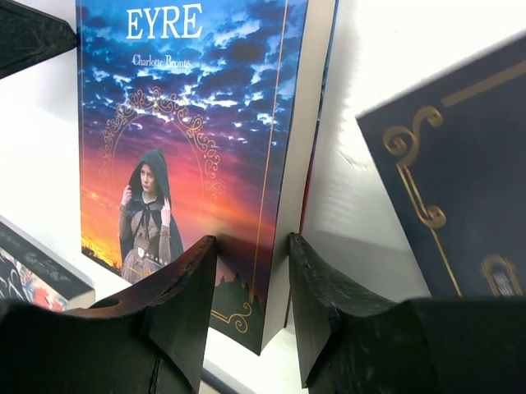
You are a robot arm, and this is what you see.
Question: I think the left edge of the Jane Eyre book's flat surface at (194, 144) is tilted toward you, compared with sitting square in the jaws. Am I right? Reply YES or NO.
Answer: NO

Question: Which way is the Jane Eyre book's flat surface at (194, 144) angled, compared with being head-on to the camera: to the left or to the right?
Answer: left

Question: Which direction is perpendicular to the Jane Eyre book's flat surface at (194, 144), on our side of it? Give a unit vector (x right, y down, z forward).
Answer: [-0.55, 0.15, -0.82]

